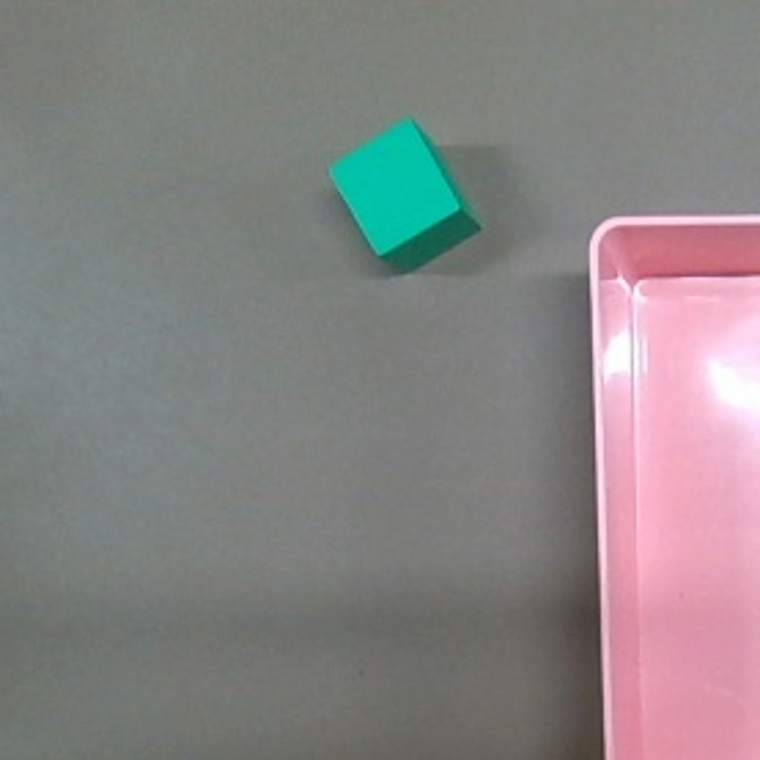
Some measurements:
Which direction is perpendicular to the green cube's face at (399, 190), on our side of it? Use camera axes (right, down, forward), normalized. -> [-0.31, 0.02, -0.95]
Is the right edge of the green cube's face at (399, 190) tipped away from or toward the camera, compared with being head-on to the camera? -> Toward.
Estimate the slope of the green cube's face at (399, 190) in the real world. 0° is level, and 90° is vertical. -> 4°.
